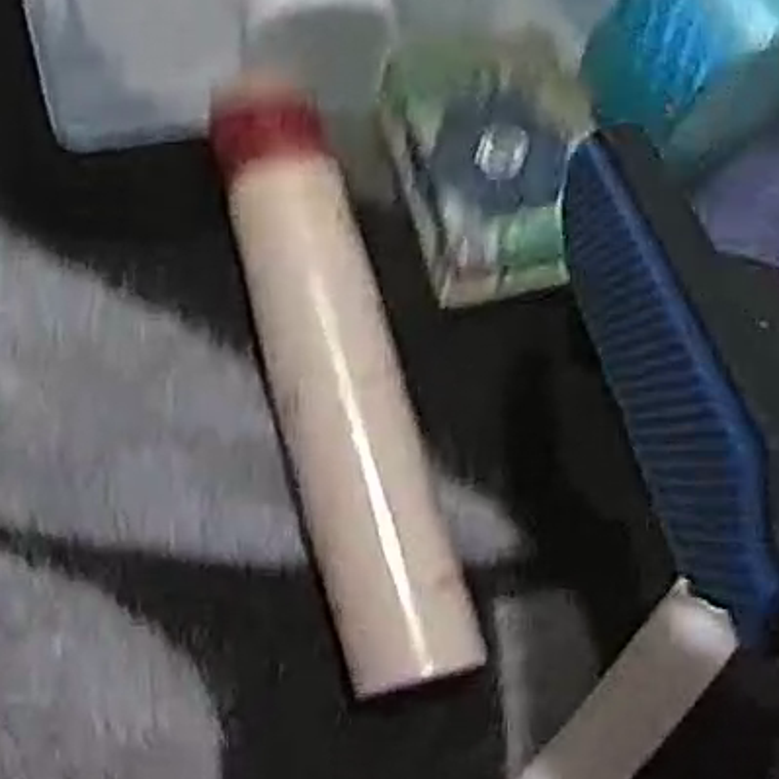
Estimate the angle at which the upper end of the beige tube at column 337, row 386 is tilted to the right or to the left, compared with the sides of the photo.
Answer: To the left by 15 degrees
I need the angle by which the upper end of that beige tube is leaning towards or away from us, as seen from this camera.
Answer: Away from us by 21 degrees
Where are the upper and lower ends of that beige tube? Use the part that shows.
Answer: column 258, row 80 and column 417, row 686
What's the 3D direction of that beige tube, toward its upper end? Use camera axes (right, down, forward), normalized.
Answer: [-0.26, -0.91, 0.32]
